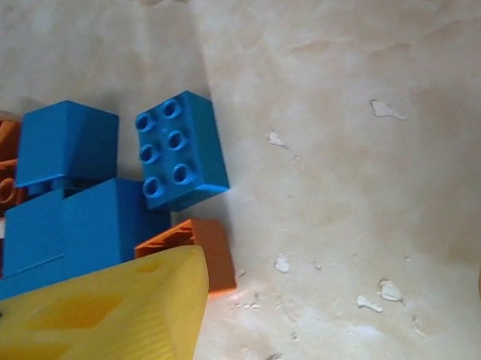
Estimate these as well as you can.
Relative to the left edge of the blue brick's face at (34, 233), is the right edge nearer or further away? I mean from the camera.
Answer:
Nearer.
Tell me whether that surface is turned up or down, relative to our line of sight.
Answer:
Up.
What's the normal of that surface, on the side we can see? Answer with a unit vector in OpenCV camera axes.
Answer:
[-0.56, -0.13, -0.82]
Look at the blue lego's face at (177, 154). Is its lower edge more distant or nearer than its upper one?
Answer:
Nearer.
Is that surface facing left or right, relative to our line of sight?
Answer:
Left.
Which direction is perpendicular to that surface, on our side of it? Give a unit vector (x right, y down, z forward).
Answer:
[-0.55, -0.14, -0.82]
